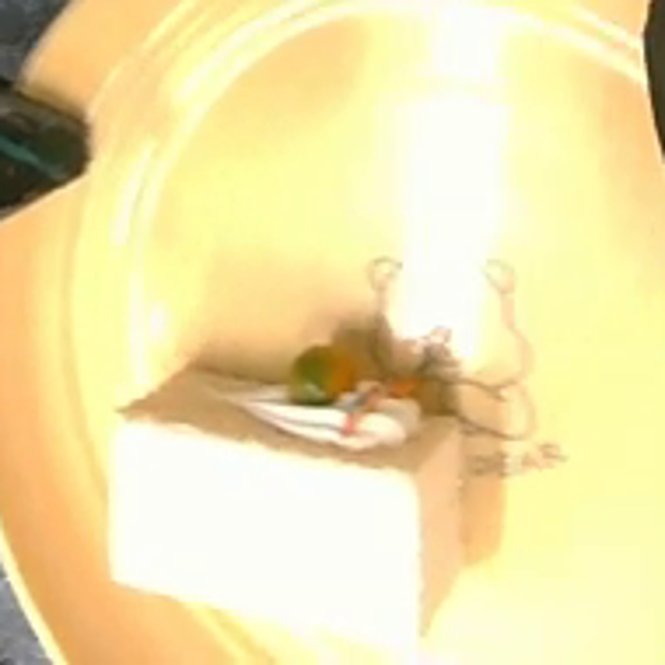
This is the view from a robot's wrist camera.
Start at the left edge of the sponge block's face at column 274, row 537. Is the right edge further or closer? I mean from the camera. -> closer
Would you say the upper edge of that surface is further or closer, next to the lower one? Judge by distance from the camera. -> closer
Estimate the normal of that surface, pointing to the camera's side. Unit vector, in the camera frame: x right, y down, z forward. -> [-0.34, 0.33, -0.88]
